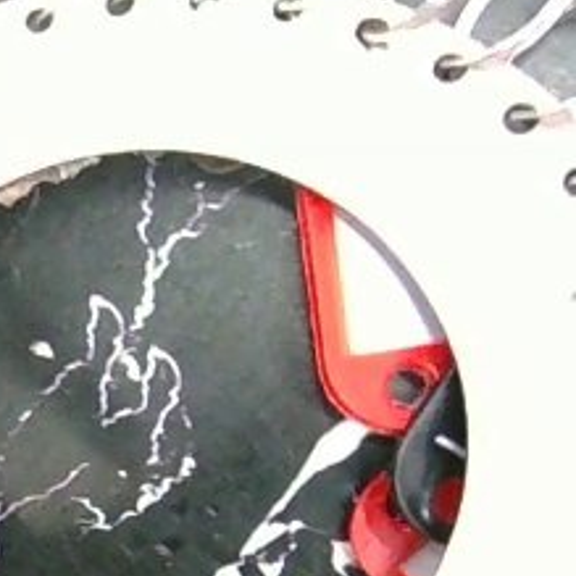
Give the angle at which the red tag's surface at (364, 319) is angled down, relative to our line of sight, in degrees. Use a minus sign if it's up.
0
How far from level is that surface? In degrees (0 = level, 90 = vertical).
5 degrees
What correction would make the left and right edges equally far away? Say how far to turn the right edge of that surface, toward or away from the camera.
turn it 5 degrees away from the camera
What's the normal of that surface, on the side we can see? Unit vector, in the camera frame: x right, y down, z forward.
x=-0.14, y=-0.03, z=-0.99
